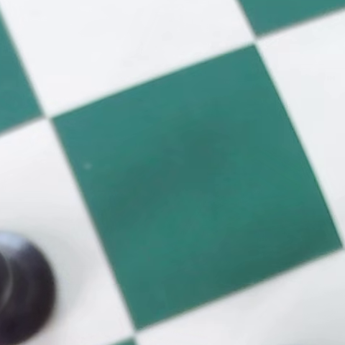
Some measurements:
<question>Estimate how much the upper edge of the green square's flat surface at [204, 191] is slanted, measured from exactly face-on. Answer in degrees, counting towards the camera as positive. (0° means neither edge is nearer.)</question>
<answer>-9</answer>
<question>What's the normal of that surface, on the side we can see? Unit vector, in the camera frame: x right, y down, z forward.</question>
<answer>(0.04, -0.17, -0.98)</answer>
